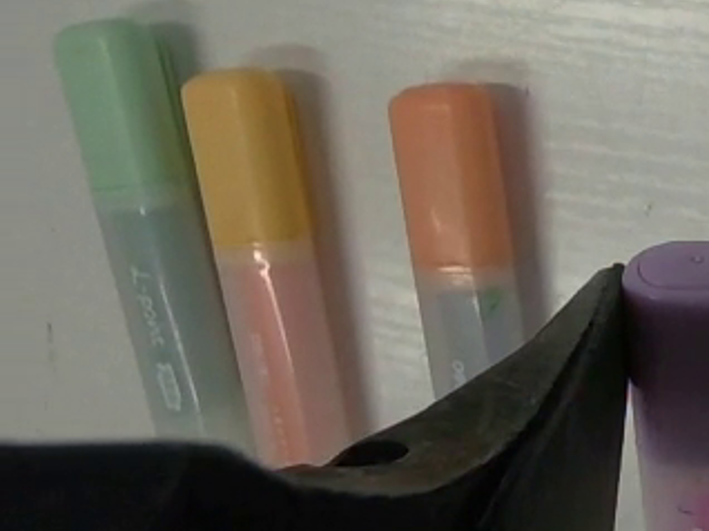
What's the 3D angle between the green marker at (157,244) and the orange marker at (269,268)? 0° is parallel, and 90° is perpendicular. 3°.
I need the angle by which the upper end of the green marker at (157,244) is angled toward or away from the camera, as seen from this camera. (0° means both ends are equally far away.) Toward by 9°.
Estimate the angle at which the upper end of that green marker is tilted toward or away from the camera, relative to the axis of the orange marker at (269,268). Away by 2°.
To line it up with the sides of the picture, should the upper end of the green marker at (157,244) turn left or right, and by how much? Turn it right by 13°.
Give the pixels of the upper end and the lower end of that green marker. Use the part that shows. (105,20) and (208,462)
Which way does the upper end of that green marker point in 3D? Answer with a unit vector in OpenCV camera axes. [-0.19, -0.96, -0.21]
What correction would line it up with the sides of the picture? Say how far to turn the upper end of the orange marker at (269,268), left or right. Turn it right by 11°.
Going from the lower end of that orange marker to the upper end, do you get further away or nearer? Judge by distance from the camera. Nearer.
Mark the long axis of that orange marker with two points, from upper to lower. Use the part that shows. (232,70) and (307,466)
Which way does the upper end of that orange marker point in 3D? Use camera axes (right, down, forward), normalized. [-0.17, -0.95, -0.25]
